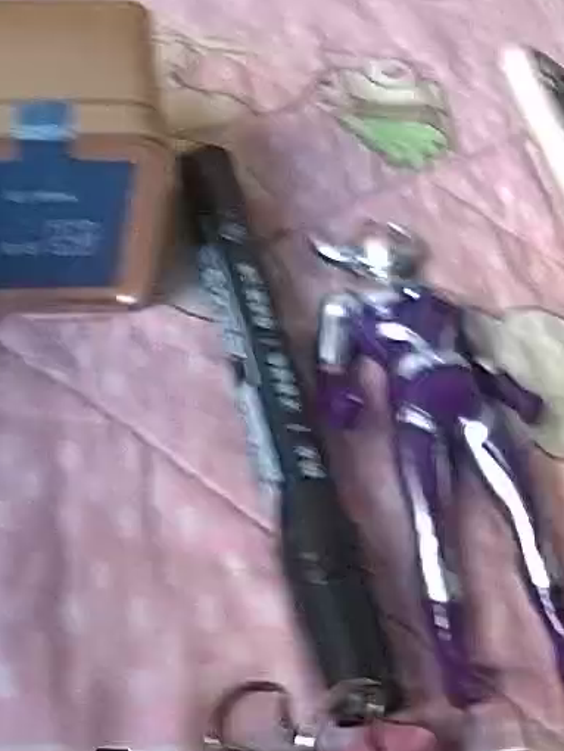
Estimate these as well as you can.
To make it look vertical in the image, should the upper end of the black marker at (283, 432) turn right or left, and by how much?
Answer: Turn it 17 degrees right
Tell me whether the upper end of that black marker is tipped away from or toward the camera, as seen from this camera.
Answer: Away from the camera
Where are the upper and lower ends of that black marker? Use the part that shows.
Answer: (198, 148) and (367, 717)
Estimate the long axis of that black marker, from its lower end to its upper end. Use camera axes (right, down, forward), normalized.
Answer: [-0.25, -0.80, 0.54]
